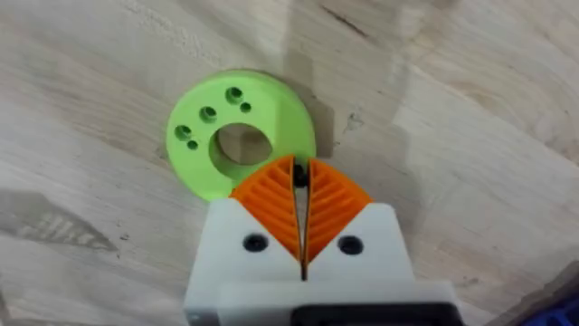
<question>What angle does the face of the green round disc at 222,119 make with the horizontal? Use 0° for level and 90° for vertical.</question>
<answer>2°</answer>
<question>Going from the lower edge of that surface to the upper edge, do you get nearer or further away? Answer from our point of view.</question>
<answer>nearer</answer>
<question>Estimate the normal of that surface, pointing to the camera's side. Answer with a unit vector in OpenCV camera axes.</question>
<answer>x=-0.03, y=0.45, z=-0.89</answer>
